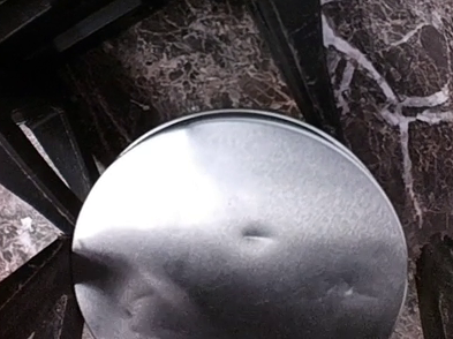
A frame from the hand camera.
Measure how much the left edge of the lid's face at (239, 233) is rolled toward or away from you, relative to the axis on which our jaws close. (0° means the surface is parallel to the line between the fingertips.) Away by 2°
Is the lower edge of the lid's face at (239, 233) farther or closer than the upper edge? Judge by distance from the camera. Farther
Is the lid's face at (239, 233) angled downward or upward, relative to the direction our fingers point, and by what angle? Up by 33°
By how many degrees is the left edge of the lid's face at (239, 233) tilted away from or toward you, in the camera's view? Away by 4°
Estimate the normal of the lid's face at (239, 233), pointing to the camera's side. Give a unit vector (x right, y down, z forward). x=-0.10, y=0.13, z=-0.99
